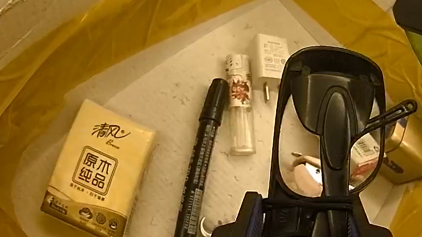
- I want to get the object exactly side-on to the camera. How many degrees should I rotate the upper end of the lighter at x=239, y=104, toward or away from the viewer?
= Turn it 20° toward the viewer
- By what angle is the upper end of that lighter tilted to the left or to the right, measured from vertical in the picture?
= 4° to the left
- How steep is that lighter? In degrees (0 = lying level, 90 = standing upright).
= 4°
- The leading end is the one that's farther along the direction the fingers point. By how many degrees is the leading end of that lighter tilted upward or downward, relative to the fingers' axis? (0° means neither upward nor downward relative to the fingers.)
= 59° upward
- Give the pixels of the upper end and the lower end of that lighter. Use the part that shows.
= x=237, y=53 and x=243, y=155
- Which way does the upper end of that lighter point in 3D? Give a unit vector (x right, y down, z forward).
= x=-0.04, y=-0.95, z=0.30
